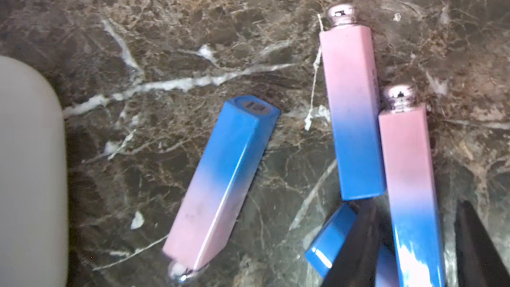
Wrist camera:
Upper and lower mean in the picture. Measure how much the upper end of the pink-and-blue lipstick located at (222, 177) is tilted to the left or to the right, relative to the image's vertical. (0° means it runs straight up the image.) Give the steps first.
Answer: Ends: upper (254, 96); lower (181, 282)
Result: 21° right
